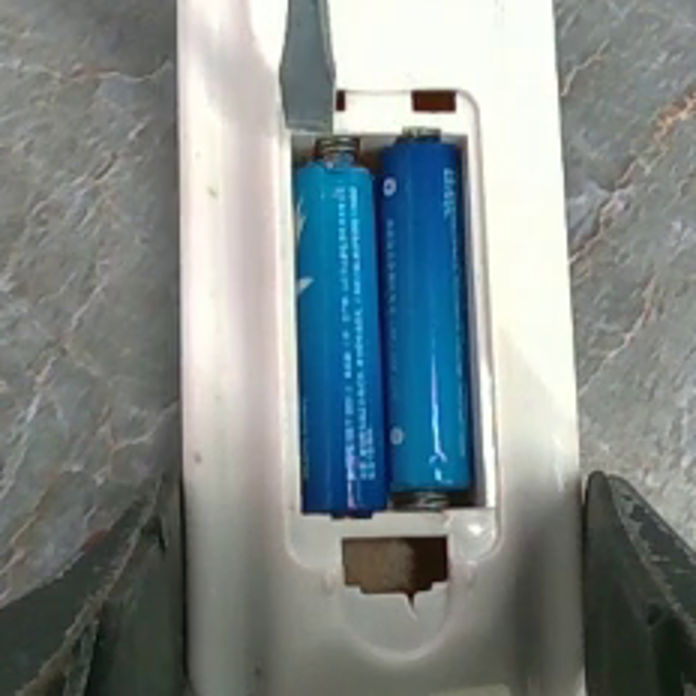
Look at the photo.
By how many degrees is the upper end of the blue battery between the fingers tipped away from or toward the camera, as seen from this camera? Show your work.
Ends: upper (333, 139); lower (345, 515)
Axis, lower to upper (right, down, forward): x=-0.03, y=-0.99, z=0.15
Result: away from the camera by 10°
